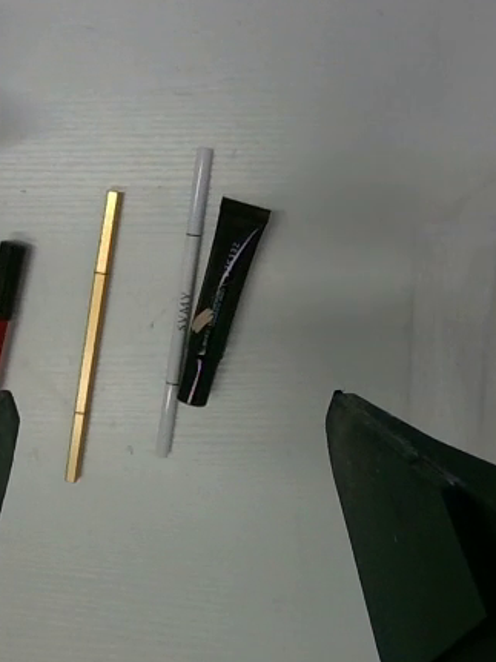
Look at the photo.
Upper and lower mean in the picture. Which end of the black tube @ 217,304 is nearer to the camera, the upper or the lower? upper
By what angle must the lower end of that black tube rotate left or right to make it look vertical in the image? turn it 15° right
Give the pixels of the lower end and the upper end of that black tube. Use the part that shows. 191,405 and 244,202
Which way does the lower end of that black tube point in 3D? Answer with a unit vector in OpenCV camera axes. (-0.26, 0.95, 0.18)
